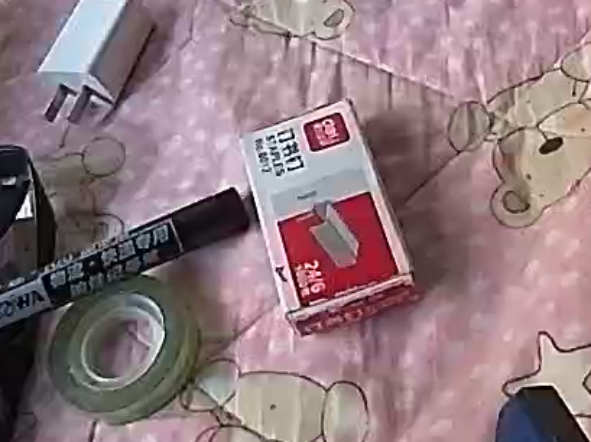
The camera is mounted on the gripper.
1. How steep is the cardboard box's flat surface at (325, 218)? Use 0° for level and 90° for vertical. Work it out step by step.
Normal (right, down, forward): x=-0.22, y=-0.53, z=-0.82
Up: x=-0.32, y=-0.51, z=-0.80
Result: 6°
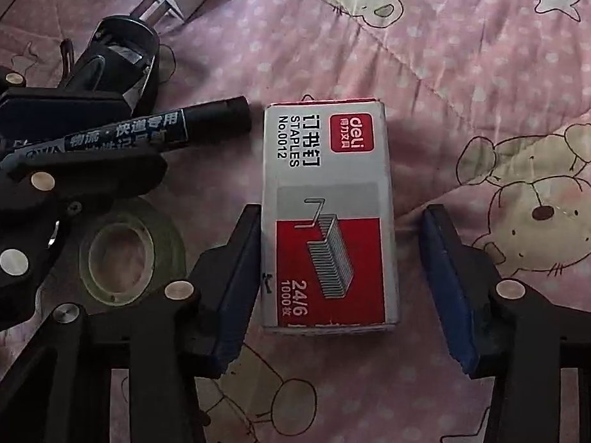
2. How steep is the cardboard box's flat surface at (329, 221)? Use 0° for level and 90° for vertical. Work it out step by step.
Normal (right, down, forward): x=-0.11, y=-0.20, z=-0.97
Up: x=-0.17, y=-0.21, z=-0.96
Result: 4°
